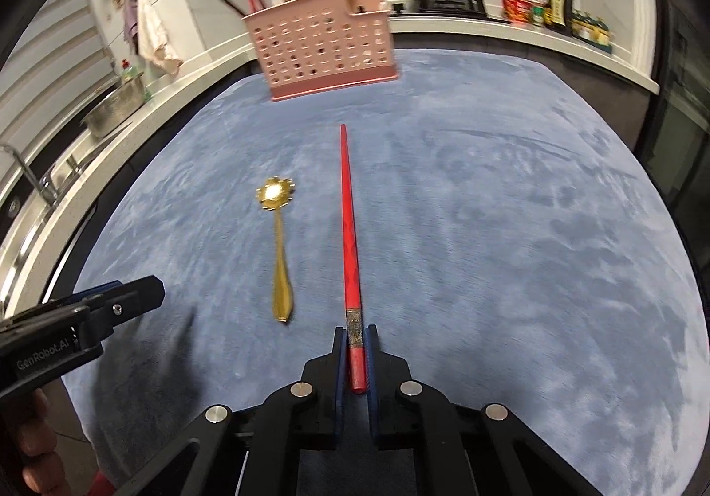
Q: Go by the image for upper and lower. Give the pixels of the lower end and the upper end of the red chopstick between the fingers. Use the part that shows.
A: [359, 393] and [342, 124]
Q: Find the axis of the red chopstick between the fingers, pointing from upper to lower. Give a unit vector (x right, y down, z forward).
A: x=0.06, y=0.78, z=-0.63
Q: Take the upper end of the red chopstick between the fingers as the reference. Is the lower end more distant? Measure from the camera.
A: No.
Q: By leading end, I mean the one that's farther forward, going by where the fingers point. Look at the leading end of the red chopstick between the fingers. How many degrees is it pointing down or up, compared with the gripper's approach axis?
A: 40 degrees up.
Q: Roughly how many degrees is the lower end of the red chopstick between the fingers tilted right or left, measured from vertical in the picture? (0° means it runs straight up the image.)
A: 3 degrees right.
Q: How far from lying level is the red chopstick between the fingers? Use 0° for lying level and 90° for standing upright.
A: 1 degree.
